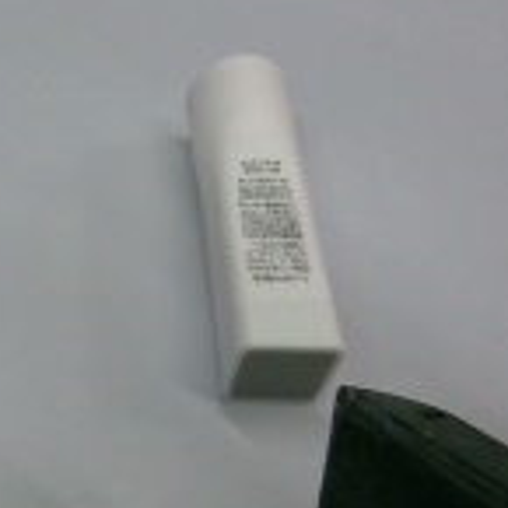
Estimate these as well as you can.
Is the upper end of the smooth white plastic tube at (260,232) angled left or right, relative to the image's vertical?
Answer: left
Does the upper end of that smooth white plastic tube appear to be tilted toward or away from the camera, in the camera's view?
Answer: away from the camera
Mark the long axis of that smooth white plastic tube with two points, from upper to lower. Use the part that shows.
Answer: (233,56) and (285,400)
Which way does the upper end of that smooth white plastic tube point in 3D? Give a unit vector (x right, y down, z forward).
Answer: [-0.12, -0.74, 0.66]
